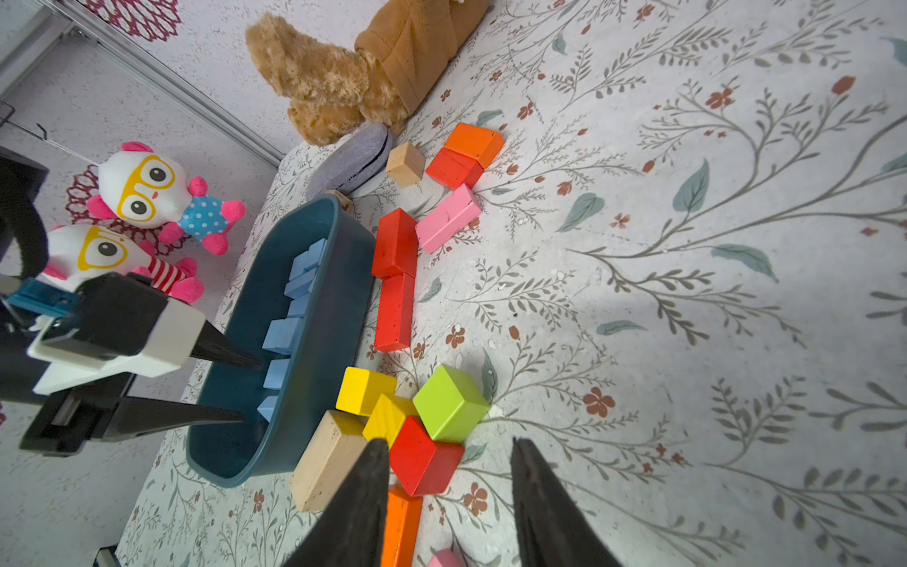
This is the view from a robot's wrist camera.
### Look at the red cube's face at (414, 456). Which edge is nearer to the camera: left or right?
Right.

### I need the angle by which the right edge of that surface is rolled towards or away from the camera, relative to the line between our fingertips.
35° towards.

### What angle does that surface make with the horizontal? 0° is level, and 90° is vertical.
1°.

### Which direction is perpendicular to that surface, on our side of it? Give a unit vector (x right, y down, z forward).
[-0.57, -0.38, -0.73]

